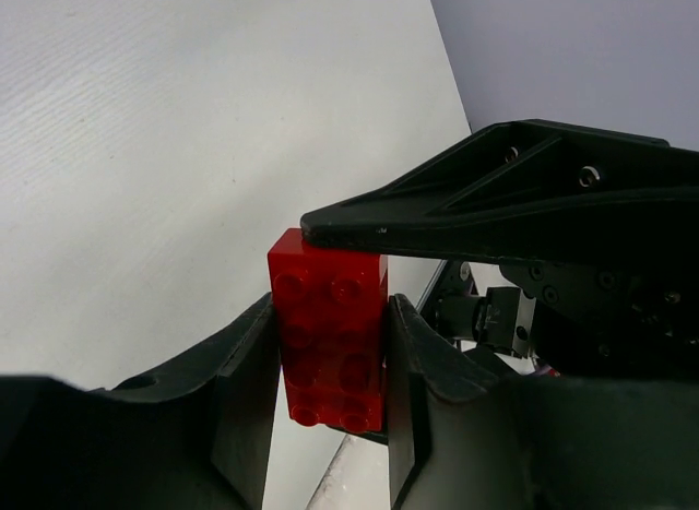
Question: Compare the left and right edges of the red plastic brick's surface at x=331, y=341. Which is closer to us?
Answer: the right edge

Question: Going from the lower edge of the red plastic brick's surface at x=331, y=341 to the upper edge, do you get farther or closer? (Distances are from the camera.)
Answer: closer

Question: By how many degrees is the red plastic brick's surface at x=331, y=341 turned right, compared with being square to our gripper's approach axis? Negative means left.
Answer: -11

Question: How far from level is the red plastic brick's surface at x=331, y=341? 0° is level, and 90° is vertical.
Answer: 61 degrees

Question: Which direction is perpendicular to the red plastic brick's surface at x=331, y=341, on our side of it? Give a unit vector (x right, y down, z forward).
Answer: x=-0.16, y=0.35, z=-0.92

